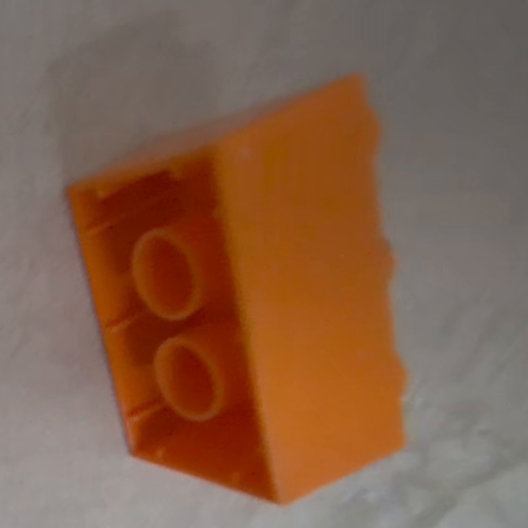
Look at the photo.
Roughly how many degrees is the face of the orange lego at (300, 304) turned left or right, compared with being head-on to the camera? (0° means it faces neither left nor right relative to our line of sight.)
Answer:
44° right
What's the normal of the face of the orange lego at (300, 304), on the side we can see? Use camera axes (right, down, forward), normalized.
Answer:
x=0.67, y=0.01, z=-0.74
